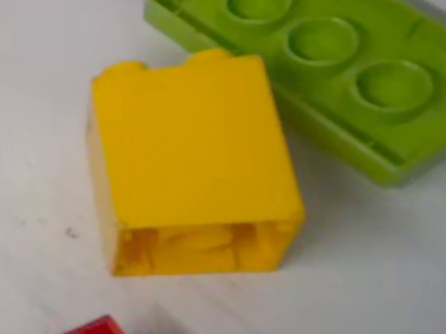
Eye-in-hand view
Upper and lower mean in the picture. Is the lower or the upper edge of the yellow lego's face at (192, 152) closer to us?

lower

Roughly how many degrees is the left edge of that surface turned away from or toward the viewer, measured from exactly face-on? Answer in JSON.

{"direction": "toward", "degrees": 6}

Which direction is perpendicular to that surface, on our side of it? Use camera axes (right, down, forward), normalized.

(0.11, -0.43, -0.90)

